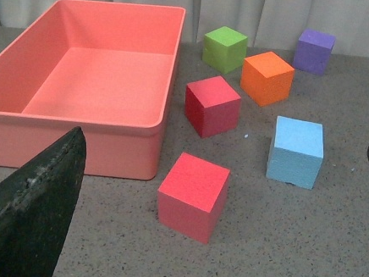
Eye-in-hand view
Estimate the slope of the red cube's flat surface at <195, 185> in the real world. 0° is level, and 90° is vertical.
1°
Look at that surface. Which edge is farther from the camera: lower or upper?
The upper edge
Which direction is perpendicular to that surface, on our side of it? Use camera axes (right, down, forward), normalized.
(0.04, -0.71, -0.71)
